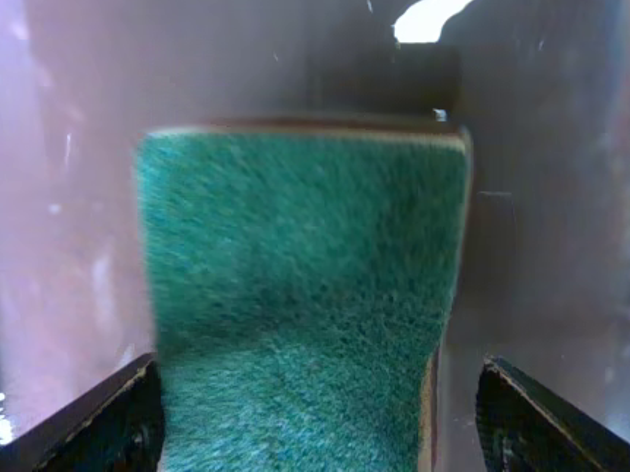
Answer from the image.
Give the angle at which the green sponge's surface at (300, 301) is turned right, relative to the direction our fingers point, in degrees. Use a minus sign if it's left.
-4
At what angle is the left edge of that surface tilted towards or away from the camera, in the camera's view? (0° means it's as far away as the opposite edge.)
away by 7°
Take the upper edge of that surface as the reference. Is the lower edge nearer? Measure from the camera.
nope
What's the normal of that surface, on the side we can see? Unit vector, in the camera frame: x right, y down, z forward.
x=-0.09, y=0.25, z=-0.96
